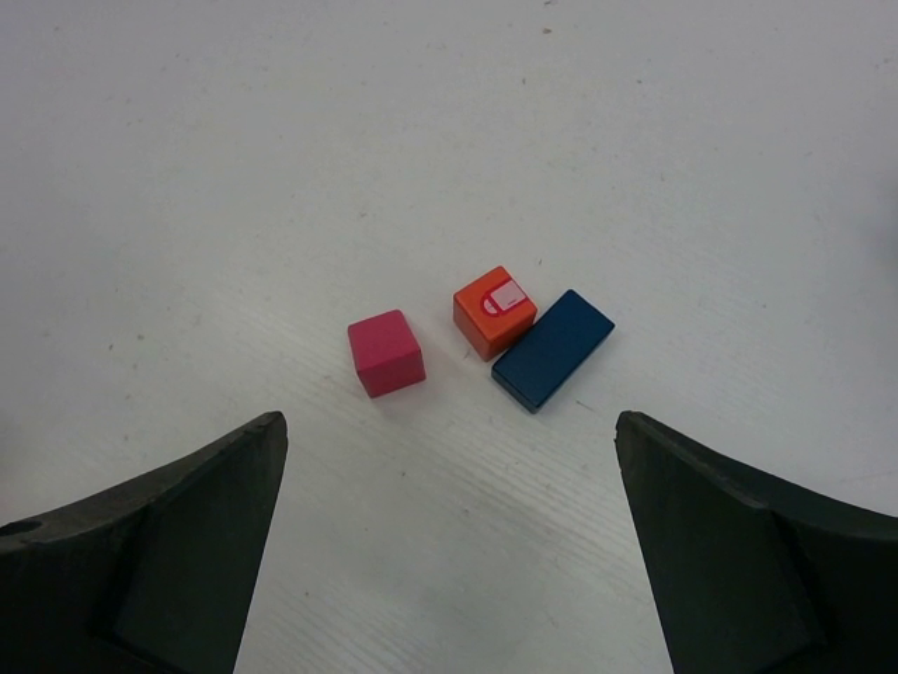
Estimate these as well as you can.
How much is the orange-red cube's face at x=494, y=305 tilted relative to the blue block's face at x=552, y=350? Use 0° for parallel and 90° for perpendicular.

1 deg.

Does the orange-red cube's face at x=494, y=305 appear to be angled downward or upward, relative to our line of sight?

Up.

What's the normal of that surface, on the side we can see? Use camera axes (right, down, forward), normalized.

(-0.02, -0.37, -0.93)

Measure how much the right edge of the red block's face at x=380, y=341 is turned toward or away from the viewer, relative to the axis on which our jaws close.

15 deg toward.

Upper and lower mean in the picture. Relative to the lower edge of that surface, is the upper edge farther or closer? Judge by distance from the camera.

Farther.

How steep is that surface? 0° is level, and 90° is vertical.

42 deg.

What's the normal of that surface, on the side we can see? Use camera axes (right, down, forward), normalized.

(-0.26, -0.86, -0.44)

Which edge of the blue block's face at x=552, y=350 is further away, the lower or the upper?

Upper.

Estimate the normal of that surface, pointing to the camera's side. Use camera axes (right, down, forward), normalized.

(0.00, -0.37, -0.93)

